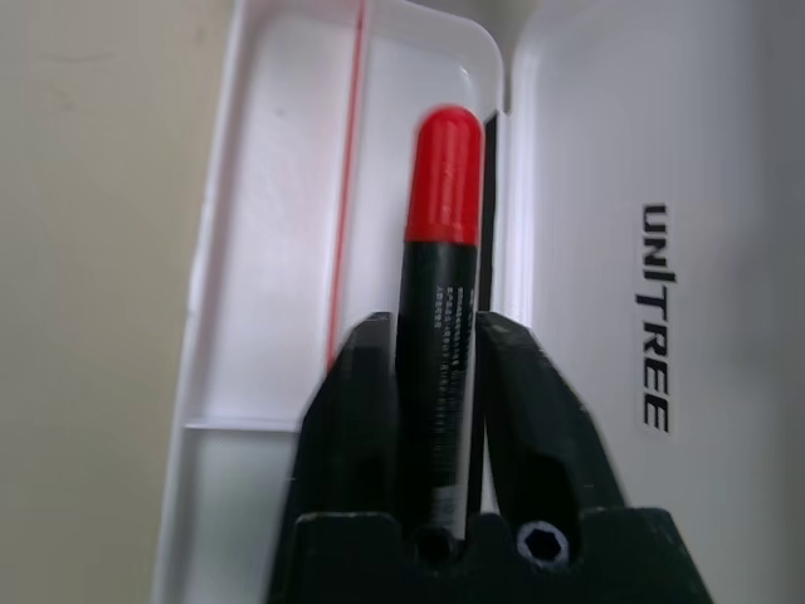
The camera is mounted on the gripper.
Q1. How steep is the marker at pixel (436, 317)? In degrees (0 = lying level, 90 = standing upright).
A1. 1°

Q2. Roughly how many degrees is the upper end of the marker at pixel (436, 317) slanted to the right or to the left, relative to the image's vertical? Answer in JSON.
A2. {"direction": "right", "degrees": 4}

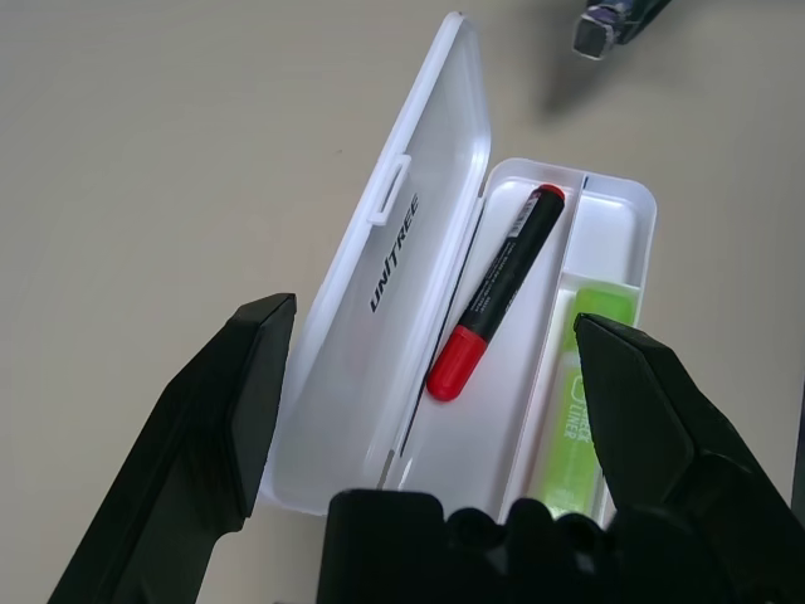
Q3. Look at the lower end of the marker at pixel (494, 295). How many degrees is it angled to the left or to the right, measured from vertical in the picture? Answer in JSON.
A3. {"direction": "left", "degrees": 29}

